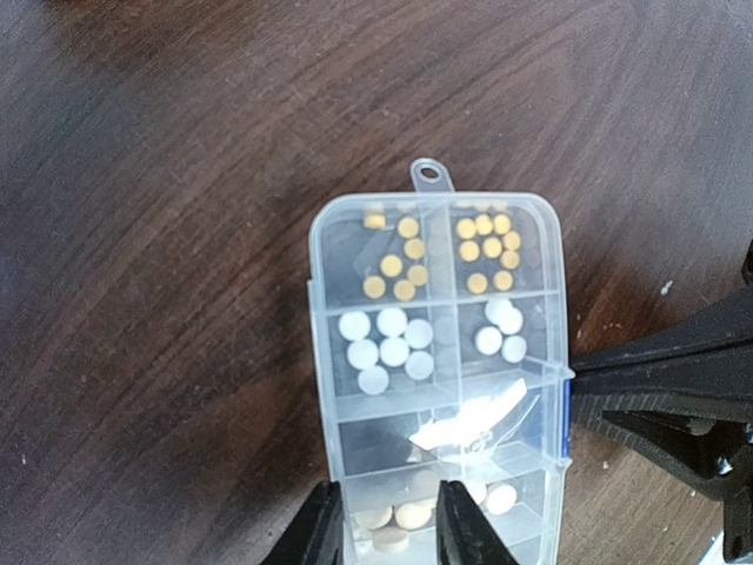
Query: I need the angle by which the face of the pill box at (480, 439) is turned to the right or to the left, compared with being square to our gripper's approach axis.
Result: 13 deg right.
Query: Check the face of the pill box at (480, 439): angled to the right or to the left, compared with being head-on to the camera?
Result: Right.
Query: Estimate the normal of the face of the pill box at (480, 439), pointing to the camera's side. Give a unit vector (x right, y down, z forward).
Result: [0.16, -0.05, -0.98]
